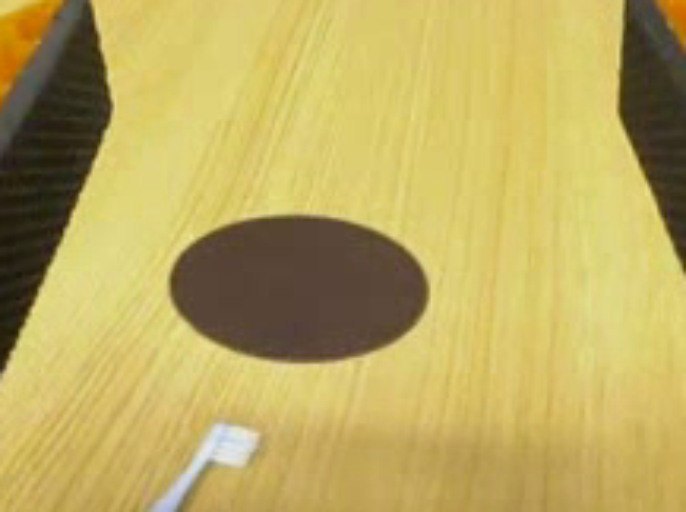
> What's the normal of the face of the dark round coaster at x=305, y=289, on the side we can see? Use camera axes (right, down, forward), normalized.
[0.04, -0.63, -0.77]
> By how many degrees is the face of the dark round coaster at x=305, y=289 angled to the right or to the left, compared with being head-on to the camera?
To the right by 2 deg
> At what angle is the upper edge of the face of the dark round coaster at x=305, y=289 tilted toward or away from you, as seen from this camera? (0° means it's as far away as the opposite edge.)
Away from me by 37 deg
